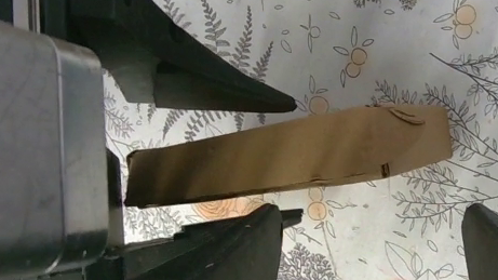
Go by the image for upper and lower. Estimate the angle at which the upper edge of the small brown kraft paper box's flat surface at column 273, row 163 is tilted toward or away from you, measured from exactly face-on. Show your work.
Normal (right, down, forward): (-0.67, -0.24, -0.70)
Result: away by 15°
